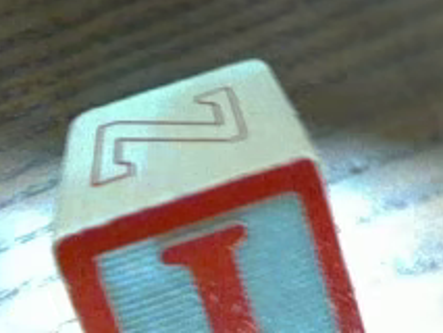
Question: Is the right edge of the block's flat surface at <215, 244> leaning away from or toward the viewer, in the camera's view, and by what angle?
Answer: 7 degrees away

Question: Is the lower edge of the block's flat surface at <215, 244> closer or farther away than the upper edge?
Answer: farther away

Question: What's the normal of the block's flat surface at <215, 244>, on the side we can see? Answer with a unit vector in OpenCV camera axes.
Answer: (0.11, 0.48, -0.87)

